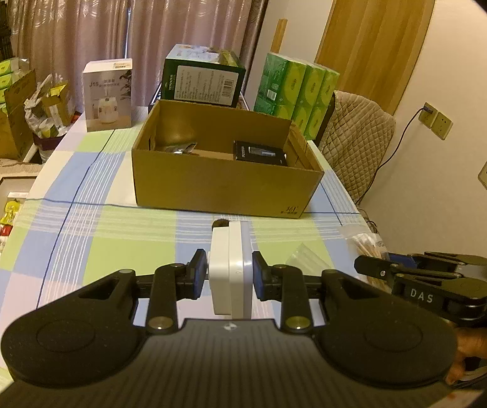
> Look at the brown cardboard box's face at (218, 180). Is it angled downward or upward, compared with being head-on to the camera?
down
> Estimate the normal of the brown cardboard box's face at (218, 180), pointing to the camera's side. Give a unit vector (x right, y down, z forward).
(0.11, 0.73, -0.67)
